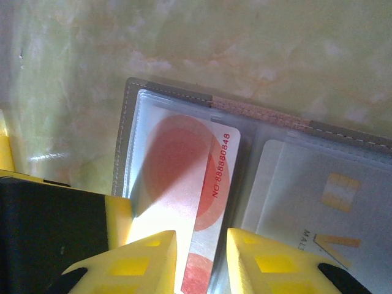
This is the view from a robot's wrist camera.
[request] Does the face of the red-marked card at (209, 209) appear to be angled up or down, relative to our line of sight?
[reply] Down.
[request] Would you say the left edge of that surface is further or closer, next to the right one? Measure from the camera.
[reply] Further.
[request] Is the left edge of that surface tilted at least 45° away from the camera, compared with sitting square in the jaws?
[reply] No.
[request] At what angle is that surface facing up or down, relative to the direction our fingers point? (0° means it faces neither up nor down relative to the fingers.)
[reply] Up by 20°.
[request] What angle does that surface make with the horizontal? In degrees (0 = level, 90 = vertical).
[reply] 5°.
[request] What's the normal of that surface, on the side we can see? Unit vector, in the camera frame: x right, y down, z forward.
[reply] x=-0.52, y=0.09, z=-0.85
